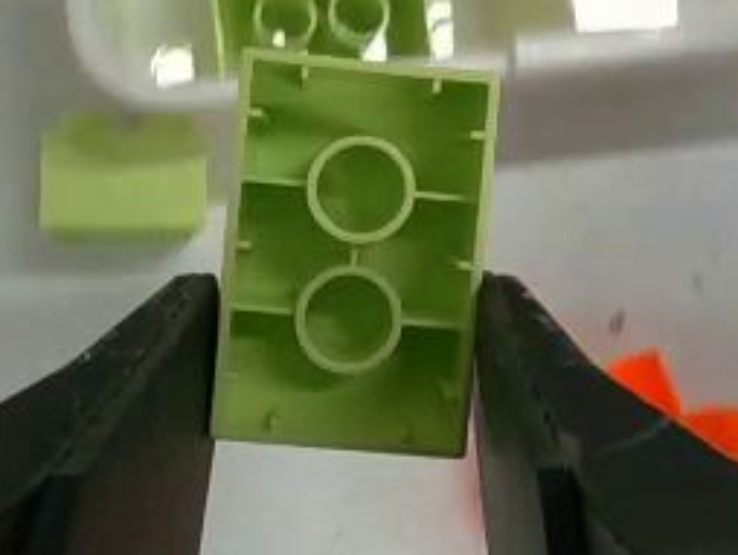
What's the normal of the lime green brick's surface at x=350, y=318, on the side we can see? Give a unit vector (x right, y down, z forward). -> [0.06, 0.06, -1.00]
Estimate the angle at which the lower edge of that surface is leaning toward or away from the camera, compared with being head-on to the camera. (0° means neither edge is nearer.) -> 6 degrees away from the camera
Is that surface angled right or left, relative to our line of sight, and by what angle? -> 3 degrees right
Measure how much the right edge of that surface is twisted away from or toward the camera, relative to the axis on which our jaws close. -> 6 degrees away from the camera
